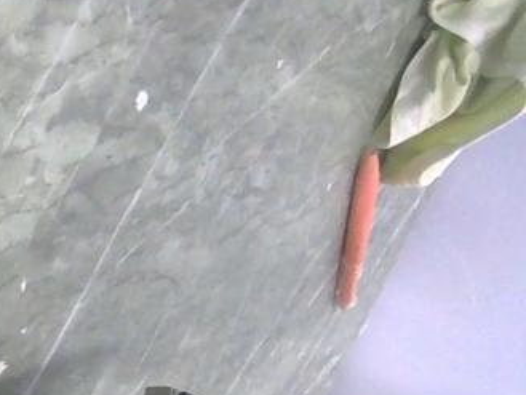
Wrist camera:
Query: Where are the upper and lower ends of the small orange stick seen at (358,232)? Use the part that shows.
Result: (373,152) and (343,309)
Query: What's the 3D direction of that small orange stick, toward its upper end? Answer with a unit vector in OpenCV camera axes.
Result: (-0.01, -0.69, -0.72)
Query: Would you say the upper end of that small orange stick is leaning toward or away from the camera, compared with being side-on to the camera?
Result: toward
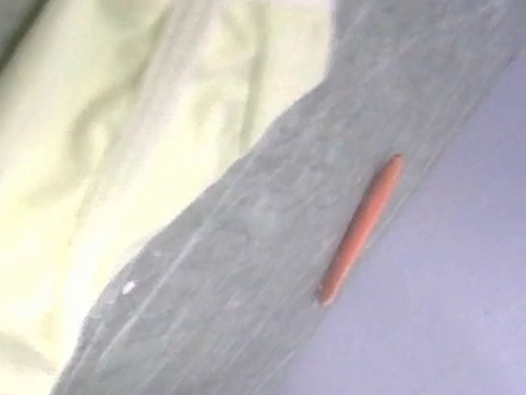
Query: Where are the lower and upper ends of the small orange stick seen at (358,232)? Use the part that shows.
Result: (320,304) and (399,154)
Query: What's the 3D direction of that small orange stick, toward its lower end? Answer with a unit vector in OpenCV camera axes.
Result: (-0.17, 0.70, 0.70)
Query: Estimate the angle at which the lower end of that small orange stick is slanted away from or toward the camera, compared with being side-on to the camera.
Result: away by 45°
